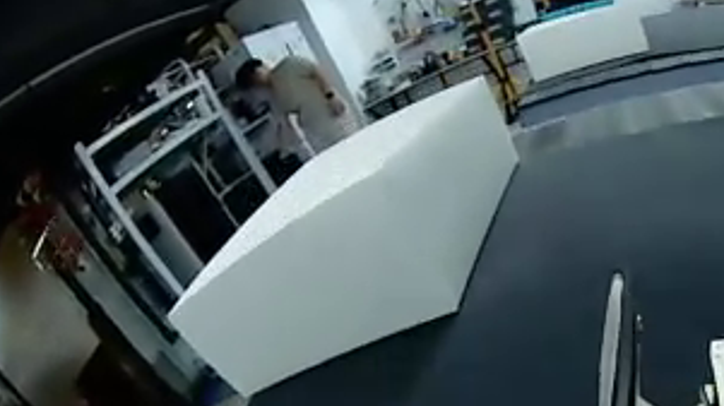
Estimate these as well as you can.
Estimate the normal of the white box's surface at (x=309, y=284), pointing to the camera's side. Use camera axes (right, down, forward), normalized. (-0.38, 0.38, -0.84)
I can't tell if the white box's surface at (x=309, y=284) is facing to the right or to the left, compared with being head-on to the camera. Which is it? Left.
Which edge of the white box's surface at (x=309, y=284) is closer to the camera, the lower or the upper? Upper.
